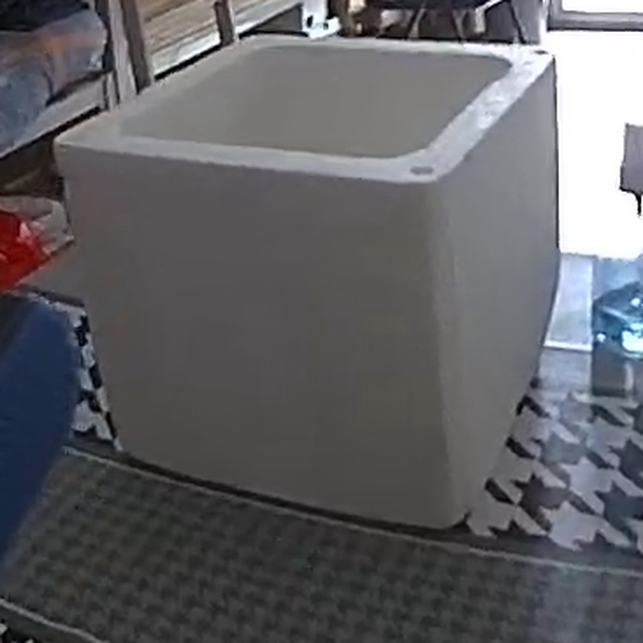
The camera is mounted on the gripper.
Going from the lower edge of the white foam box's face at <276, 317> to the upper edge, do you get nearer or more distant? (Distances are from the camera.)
nearer
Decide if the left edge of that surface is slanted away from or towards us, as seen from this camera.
away from us
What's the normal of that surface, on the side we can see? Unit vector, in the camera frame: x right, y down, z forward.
(-0.42, 0.48, -0.77)
